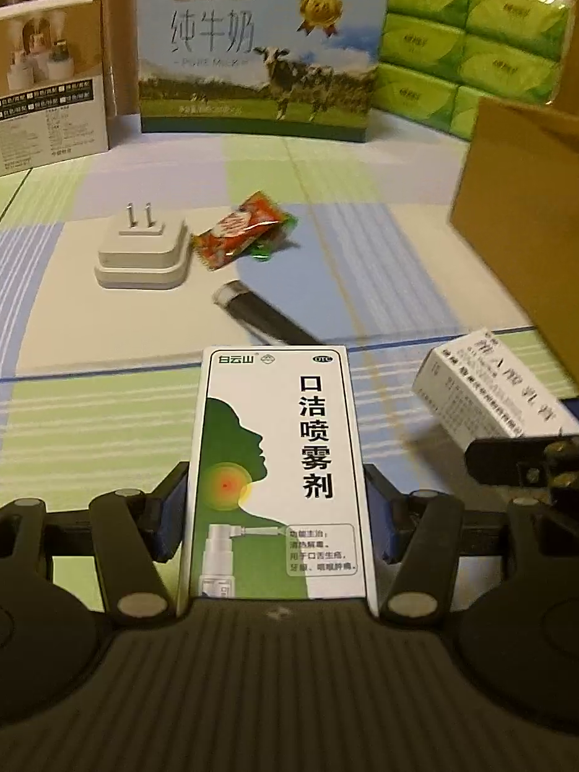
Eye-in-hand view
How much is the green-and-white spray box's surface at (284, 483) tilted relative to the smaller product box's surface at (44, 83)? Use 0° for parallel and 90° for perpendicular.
88 degrees
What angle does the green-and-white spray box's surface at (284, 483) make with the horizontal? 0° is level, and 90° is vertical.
5 degrees
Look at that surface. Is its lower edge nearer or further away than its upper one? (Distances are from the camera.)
nearer
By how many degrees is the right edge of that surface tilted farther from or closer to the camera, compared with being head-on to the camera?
0 degrees
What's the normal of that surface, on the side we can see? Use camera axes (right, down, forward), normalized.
x=0.01, y=-0.64, z=-0.77
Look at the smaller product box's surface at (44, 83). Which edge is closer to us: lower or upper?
upper
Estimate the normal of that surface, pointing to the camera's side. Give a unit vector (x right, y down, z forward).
x=0.42, y=0.73, z=-0.54
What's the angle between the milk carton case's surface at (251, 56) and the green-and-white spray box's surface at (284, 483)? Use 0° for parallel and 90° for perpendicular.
90 degrees
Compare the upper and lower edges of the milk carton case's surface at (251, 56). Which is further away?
lower
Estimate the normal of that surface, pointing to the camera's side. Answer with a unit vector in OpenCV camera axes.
x=0.02, y=0.77, z=-0.64
